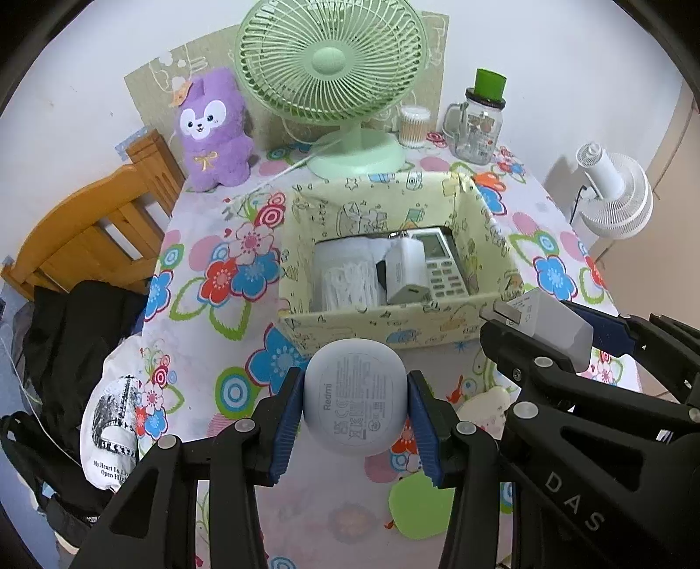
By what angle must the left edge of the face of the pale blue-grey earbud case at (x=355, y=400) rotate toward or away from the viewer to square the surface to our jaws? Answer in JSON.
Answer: {"turn": "toward", "degrees": 2}
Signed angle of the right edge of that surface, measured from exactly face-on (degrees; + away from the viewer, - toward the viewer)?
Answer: -1
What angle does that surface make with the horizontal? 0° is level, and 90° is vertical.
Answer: 8 degrees
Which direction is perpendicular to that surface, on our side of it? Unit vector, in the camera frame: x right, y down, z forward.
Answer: (-0.03, -0.39, -0.92)
